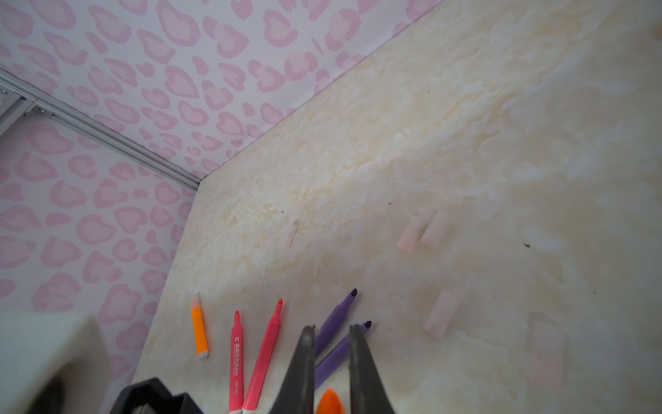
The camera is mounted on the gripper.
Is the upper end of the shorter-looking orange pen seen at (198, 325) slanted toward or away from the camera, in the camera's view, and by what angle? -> 45° away from the camera
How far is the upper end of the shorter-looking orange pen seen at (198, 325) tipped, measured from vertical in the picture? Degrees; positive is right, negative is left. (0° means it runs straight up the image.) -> -8
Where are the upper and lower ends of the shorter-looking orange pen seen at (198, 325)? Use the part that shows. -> (194, 293) and (203, 358)
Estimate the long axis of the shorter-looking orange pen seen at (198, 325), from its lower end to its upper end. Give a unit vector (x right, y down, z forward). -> [-0.54, -0.38, 0.75]
